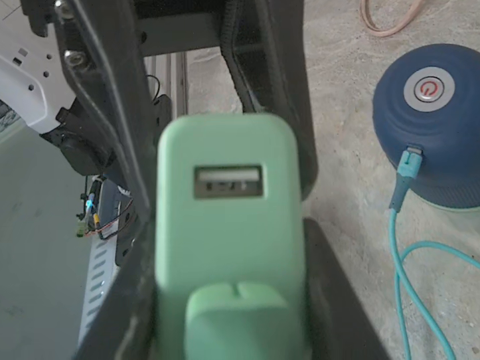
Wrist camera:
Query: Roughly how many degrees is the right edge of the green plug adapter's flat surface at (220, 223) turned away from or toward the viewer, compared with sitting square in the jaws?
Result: Away by 3°
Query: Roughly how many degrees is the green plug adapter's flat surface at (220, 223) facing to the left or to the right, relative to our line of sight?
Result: Right by 3°
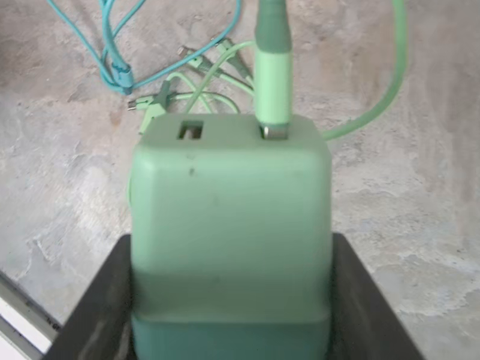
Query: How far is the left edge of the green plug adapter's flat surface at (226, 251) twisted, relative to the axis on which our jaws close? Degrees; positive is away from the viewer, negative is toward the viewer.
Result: 1
